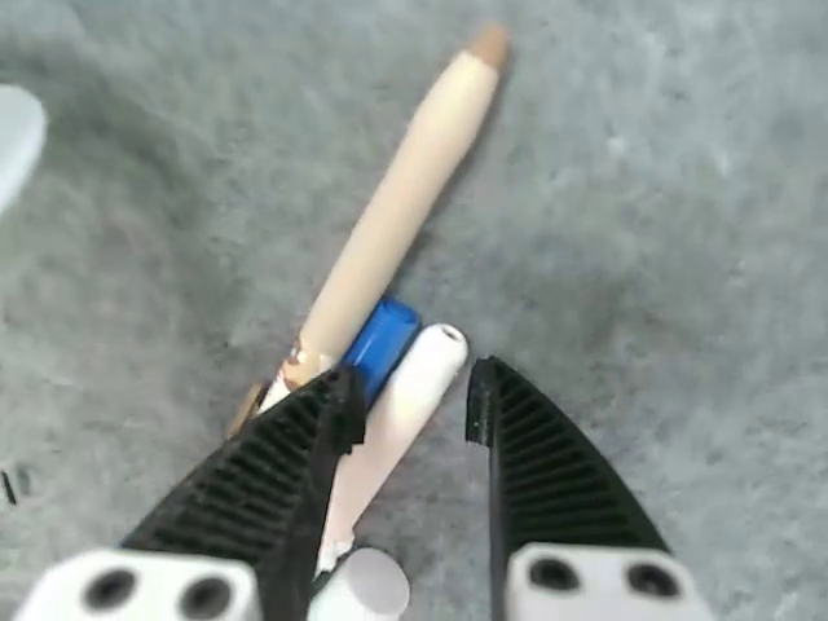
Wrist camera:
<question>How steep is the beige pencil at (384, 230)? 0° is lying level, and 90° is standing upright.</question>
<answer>1 degree</answer>
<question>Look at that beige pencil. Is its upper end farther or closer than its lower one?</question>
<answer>Closer</answer>
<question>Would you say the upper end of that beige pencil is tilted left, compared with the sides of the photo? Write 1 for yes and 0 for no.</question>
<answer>0</answer>
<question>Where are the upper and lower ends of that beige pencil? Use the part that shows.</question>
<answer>(501, 27) and (275, 419)</answer>
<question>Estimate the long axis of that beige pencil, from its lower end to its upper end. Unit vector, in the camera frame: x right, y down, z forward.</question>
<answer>[0.50, -0.77, -0.41]</answer>
